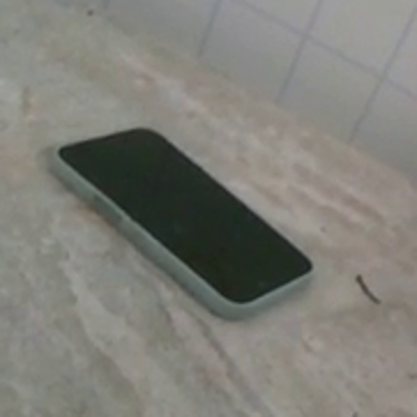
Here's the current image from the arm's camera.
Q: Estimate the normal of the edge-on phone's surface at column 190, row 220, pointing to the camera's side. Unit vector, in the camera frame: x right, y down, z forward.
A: [0.25, -0.74, -0.63]
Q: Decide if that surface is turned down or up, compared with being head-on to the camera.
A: up
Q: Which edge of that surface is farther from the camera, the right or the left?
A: the right edge
